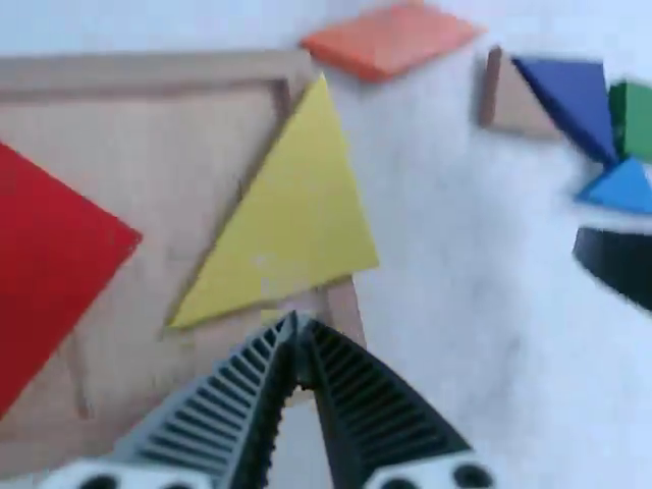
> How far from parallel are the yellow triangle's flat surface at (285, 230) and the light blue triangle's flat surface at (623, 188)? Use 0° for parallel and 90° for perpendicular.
6°
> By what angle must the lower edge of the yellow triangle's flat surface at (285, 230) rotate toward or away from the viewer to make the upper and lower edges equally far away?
turn it 5° away from the viewer
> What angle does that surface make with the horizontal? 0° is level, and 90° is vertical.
5°
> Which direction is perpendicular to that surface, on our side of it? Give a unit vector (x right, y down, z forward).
x=0.20, y=-0.05, z=-0.98
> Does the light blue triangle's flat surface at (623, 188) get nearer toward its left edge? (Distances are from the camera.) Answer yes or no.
yes
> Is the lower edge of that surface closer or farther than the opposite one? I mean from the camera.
closer
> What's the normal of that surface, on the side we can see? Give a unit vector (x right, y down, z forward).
x=0.25, y=-0.15, z=-0.96
